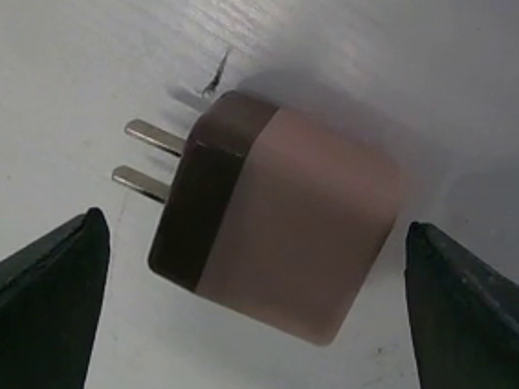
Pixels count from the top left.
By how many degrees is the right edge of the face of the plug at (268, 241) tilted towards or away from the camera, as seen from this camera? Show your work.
Normal (right, down, forward): [-0.26, 0.42, -0.87]
Result: towards by 16 degrees
